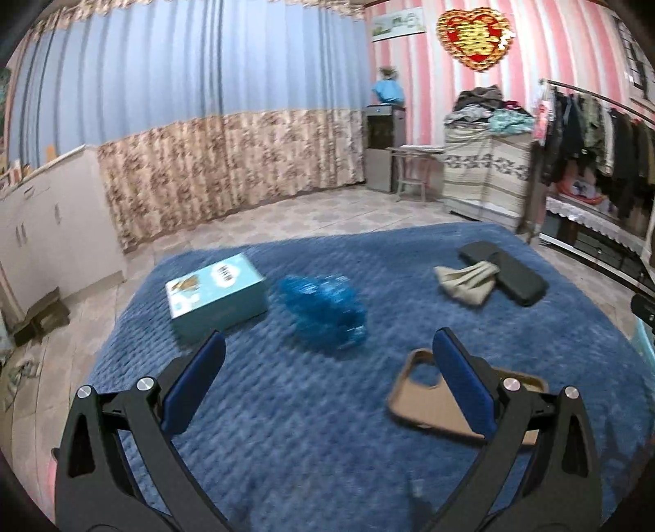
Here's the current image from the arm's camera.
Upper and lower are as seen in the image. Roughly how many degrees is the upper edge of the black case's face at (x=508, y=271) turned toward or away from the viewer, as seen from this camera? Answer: away by 58 degrees
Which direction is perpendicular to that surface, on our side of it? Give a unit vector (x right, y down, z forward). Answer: (-0.10, -0.82, -0.56)
